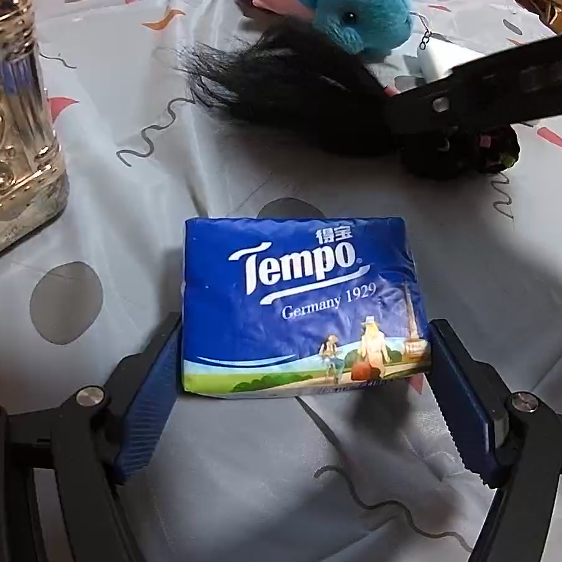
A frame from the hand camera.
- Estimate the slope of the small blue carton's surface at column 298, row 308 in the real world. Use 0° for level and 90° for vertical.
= 10 degrees
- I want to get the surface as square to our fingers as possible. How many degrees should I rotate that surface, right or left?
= turn it left by 11 degrees
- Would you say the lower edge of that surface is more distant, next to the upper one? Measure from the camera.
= no
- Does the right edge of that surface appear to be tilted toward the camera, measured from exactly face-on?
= no
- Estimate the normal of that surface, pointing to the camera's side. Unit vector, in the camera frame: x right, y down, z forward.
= (0.10, -0.29, -0.95)
